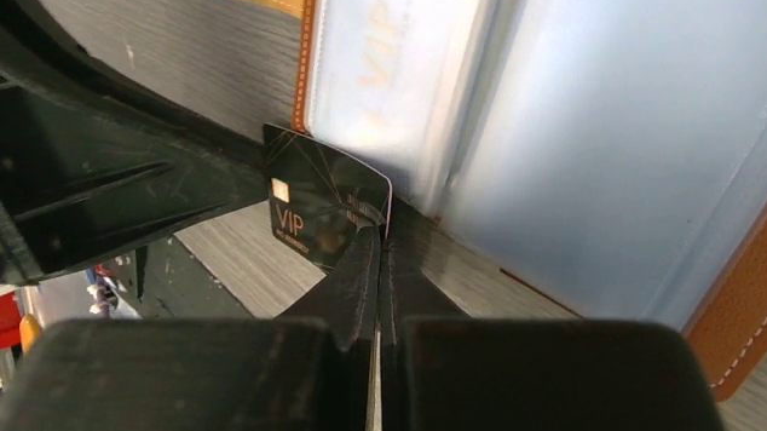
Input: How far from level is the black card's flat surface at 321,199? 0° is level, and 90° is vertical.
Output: 1 degree
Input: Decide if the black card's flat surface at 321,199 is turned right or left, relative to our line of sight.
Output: Left
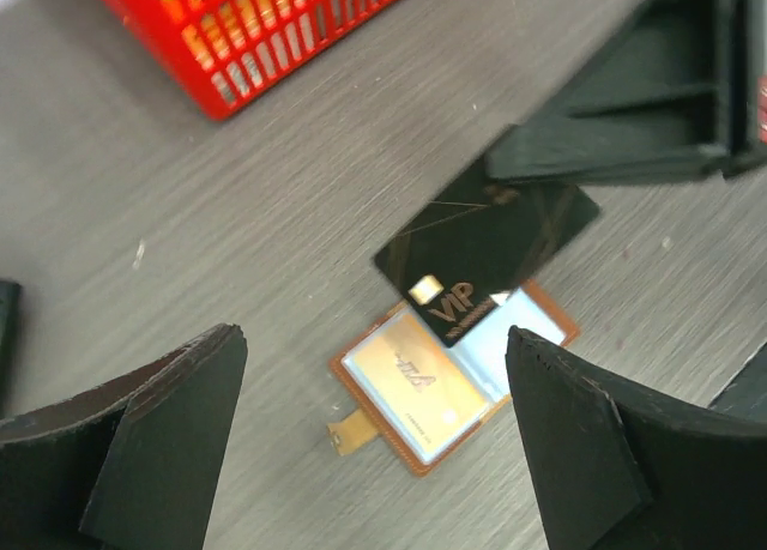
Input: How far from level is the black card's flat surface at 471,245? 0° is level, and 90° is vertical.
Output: 30 degrees
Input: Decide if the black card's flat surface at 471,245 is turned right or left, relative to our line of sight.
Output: Left
